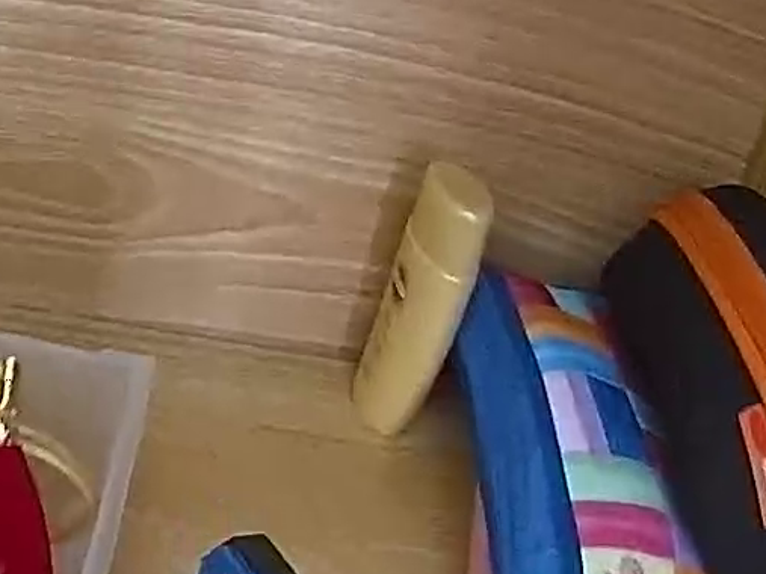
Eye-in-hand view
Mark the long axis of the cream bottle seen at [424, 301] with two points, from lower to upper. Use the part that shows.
[374, 430] and [467, 169]
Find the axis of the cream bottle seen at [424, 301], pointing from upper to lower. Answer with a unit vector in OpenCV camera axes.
[-0.29, 0.81, 0.51]
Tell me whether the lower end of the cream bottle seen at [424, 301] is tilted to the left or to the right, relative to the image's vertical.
to the left
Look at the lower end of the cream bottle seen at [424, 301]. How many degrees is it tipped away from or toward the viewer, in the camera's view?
away from the viewer by 31 degrees
